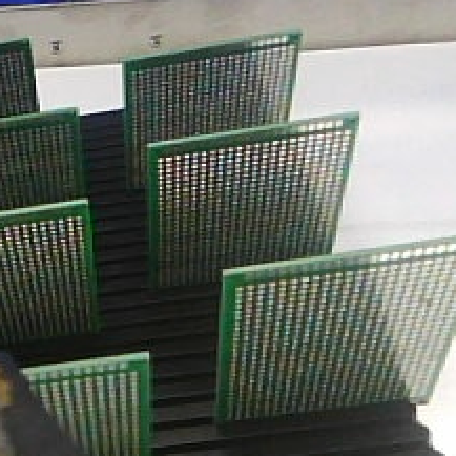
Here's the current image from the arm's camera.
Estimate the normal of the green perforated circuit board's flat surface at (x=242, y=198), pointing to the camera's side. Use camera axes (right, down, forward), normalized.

x=0.30, y=0.75, z=-0.59

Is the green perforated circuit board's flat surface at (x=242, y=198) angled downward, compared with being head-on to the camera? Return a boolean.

true

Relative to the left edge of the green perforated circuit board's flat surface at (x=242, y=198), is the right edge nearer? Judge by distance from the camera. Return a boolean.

false

